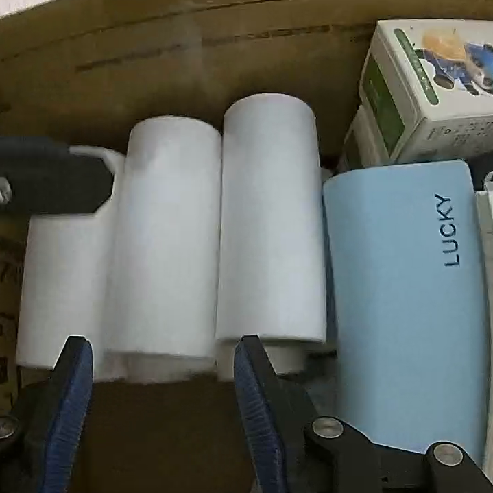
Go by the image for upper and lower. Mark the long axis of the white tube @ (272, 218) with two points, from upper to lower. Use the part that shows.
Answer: (272, 93) and (265, 343)
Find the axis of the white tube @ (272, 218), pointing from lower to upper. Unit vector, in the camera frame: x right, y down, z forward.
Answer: (0.06, -0.94, 0.33)
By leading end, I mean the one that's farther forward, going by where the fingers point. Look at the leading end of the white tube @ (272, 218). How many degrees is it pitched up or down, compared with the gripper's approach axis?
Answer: Up by 56°.
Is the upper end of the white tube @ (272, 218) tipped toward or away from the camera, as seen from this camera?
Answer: Away from the camera.
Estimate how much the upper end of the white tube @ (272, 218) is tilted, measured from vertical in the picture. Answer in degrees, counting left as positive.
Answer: -2
